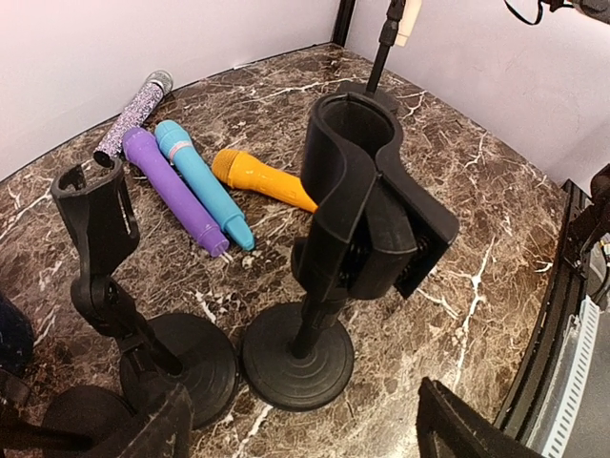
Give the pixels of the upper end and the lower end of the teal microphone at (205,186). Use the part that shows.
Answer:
(160,122) and (252,248)
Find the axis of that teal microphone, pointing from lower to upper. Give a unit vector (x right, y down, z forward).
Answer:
(-0.62, -0.71, 0.32)
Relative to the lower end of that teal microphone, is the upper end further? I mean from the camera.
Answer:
Yep
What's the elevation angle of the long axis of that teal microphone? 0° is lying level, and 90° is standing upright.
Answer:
4°
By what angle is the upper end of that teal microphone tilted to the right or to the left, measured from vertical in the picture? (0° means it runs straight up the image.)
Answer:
36° left
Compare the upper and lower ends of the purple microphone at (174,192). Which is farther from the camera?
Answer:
Upper
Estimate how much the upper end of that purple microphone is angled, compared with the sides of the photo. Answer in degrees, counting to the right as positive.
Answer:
-36
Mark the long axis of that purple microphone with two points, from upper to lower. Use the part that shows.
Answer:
(129,129) and (221,254)
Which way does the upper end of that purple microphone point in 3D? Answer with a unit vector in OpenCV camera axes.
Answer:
(-0.66, -0.69, 0.30)
